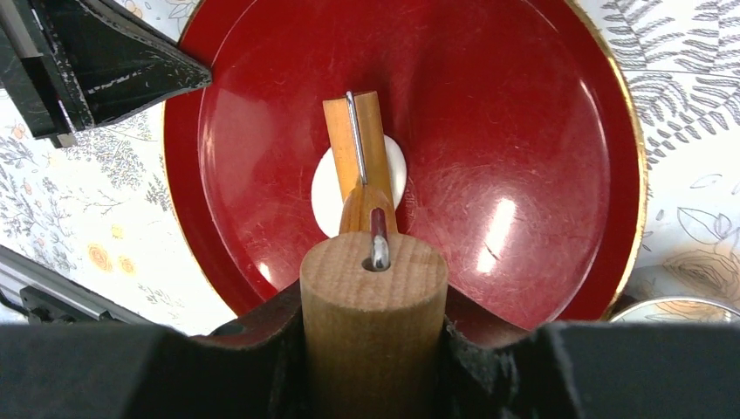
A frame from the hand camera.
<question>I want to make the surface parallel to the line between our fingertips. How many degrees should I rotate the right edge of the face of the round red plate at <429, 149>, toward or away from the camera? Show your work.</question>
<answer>Normal (right, down, forward): (-0.37, 0.34, -0.86)
Line between the fingertips: (1.00, -0.01, -0.02)
Result: Turn it away from the camera by 21°</answer>
